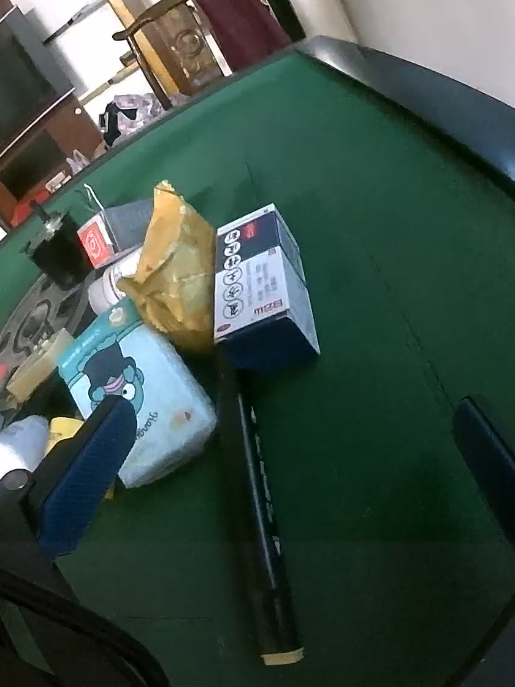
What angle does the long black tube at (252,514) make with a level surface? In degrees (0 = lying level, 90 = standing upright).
3°
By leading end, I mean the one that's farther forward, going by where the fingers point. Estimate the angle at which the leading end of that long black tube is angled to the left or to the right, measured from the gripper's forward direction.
Left by 14°
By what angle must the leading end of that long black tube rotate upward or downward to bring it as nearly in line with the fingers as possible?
Turn it down by 33°
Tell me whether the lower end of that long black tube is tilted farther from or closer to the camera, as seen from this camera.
Closer
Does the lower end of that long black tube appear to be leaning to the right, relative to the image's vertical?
Yep
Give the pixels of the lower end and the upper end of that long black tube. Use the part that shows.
(286,664) and (228,357)
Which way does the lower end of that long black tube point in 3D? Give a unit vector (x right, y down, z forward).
[0.14, 0.81, -0.57]
